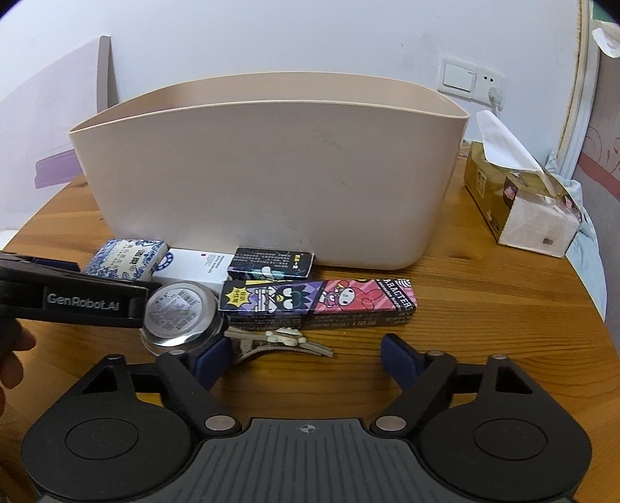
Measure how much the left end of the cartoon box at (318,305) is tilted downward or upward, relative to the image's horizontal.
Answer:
Downward by 1°.
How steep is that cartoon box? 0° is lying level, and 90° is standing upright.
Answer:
1°.
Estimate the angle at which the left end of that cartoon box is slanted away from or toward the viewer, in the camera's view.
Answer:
Toward the viewer by 6°.
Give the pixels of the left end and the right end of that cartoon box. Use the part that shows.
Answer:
(219,305) and (416,302)
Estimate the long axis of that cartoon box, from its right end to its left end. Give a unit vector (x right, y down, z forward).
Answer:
[-1.00, 0.01, -0.06]
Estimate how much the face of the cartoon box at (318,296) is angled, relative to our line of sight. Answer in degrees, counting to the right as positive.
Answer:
4
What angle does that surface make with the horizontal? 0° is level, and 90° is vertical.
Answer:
4°.
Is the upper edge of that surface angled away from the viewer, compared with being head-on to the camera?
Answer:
Yes.
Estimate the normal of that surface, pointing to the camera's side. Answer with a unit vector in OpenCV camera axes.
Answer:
[0.03, -0.72, -0.69]
